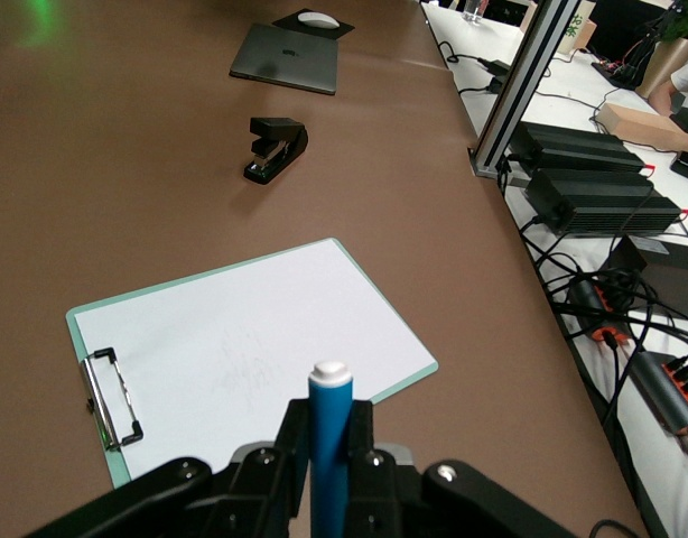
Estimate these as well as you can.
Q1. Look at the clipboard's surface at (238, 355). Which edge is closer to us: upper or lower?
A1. Lower

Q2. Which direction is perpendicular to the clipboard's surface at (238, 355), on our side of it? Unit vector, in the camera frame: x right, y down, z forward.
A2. x=0.20, y=-0.70, z=-0.68

